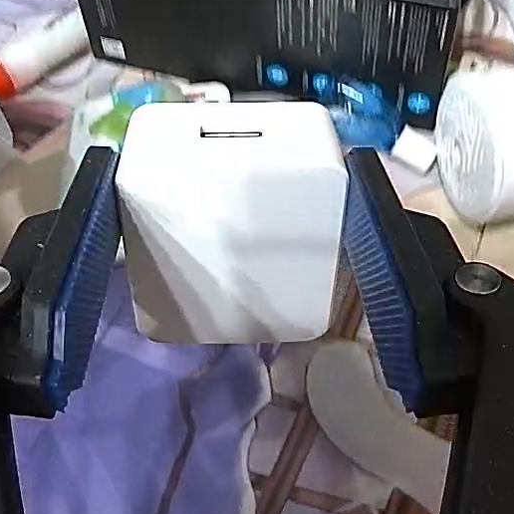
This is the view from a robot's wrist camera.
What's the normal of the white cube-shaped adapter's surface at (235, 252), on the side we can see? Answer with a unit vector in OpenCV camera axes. (0.06, 0.69, -0.73)
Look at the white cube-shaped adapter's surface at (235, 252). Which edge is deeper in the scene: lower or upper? The lower edge.
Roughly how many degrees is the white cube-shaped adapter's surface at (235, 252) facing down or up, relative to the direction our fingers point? 6° down.
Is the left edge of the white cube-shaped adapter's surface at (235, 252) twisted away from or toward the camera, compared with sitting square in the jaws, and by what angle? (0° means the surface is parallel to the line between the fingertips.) 2° toward the camera.
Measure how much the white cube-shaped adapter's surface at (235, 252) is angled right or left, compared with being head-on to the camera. 3° right.
